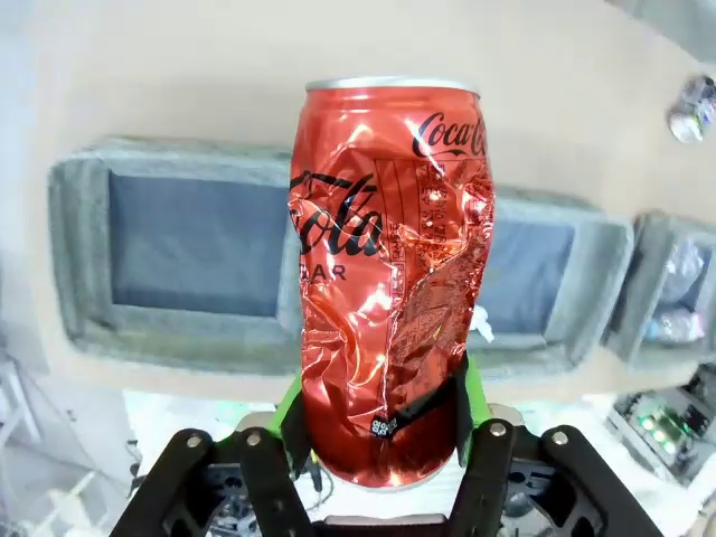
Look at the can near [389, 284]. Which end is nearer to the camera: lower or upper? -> Upper
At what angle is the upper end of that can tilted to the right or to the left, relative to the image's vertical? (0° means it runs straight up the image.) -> Right by 4°
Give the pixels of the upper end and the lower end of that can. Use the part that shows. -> [401, 81] and [373, 487]
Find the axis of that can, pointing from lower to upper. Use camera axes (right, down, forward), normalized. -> [0.04, -0.96, -0.26]
